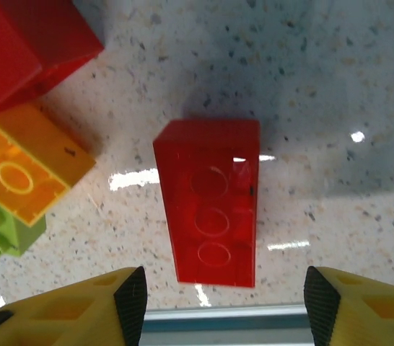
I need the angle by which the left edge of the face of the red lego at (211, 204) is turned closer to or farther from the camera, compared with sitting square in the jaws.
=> 7° farther from the camera
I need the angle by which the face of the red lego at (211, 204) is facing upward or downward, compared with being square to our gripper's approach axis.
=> 4° downward
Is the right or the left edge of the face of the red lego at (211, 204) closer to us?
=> the right edge
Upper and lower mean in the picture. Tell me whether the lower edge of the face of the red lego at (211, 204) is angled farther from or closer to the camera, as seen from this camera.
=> farther from the camera
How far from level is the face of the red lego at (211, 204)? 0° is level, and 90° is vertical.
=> 1°
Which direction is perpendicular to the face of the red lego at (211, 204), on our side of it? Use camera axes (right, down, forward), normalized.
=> [-0.19, 0.50, -0.85]
